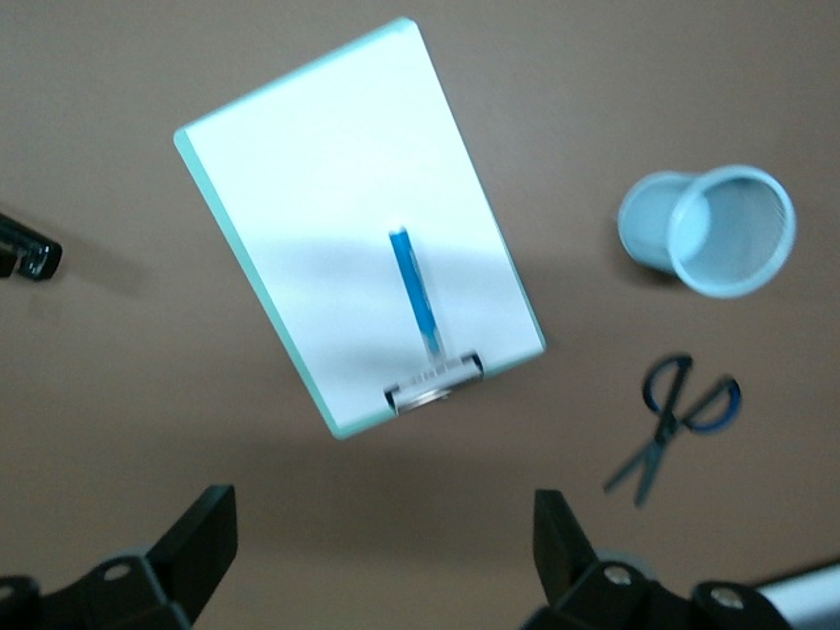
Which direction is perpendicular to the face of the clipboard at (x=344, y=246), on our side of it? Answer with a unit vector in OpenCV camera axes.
(0.01, 0.23, -0.97)

